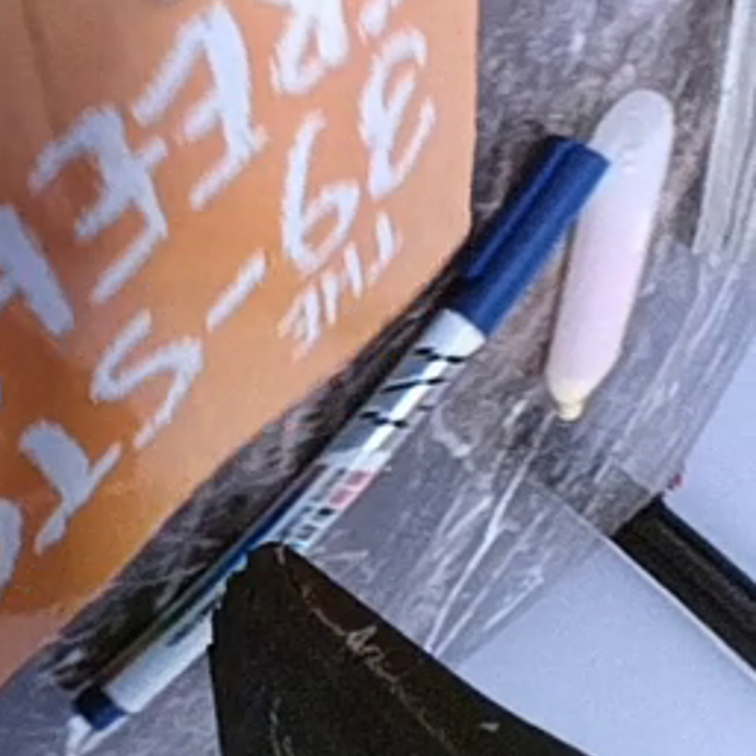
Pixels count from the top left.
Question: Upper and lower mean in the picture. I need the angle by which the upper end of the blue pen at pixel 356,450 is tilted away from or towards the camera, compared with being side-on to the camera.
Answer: away by 2 degrees

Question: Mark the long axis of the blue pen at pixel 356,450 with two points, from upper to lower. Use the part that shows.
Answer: 591,148 and 80,713

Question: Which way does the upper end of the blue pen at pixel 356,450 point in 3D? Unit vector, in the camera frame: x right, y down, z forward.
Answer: (0.66, -0.74, 0.10)

